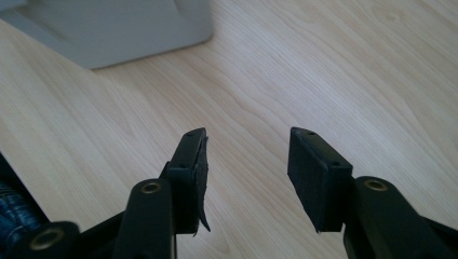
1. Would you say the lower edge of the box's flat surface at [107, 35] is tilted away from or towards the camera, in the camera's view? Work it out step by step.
Normal (right, down, forward): [0.24, 0.96, -0.12]
Result: away
